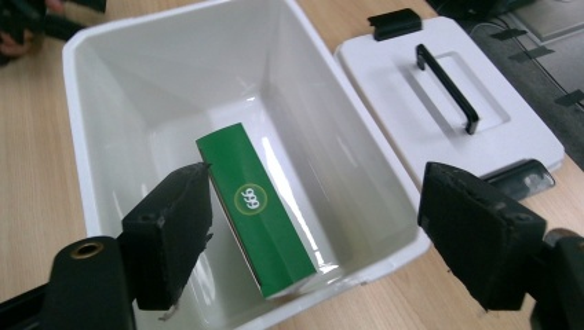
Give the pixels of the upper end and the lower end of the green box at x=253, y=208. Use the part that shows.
x=219, y=130 and x=290, y=291
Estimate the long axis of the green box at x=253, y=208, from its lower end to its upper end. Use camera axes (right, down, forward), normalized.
[-0.43, -0.82, 0.38]
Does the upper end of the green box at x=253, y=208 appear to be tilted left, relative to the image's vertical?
Yes.
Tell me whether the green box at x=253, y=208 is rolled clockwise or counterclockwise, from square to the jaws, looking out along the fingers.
Counterclockwise.
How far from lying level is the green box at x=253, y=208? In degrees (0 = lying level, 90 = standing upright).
1°.
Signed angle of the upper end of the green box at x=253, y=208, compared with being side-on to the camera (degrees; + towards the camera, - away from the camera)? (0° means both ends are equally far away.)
-20
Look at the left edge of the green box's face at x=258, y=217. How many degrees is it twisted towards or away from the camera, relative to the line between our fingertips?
0°.
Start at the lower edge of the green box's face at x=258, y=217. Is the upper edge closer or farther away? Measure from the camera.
Farther away.
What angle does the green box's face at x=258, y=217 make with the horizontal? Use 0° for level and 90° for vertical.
1°.
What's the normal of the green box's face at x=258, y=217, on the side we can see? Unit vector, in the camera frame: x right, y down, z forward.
[0.02, -0.43, -0.90]
